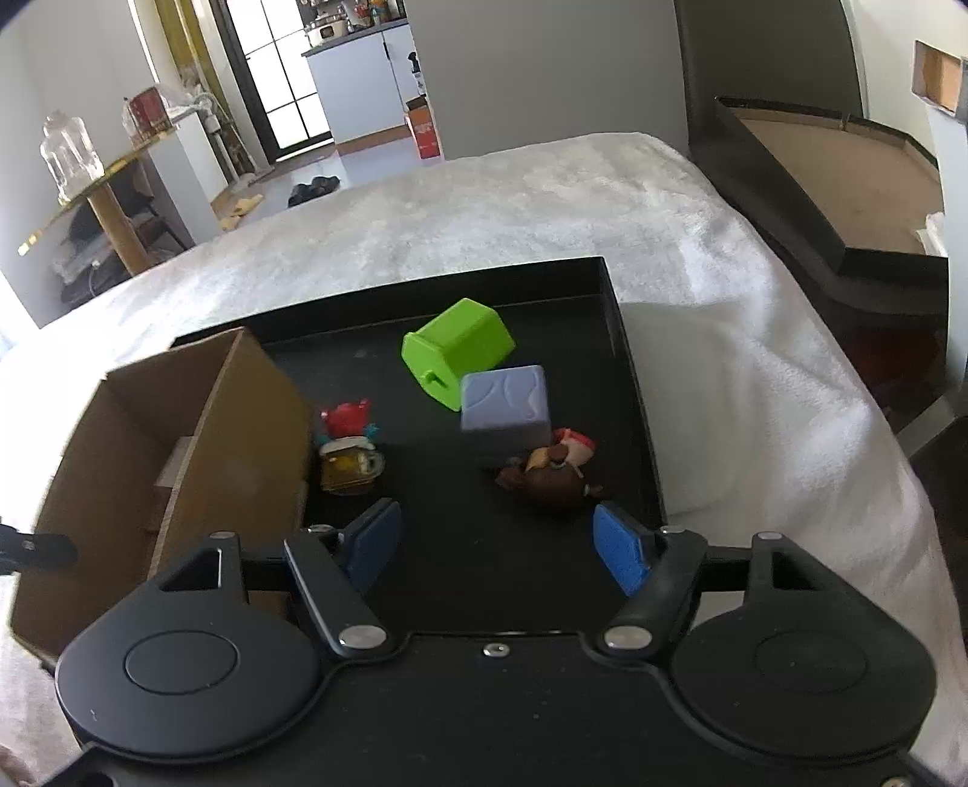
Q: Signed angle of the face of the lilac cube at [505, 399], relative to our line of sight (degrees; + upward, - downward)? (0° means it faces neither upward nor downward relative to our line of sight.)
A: 34
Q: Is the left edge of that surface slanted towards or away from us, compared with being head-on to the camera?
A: Away.
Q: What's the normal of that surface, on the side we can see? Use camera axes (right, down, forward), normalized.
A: x=-0.22, y=-0.56, z=-0.80
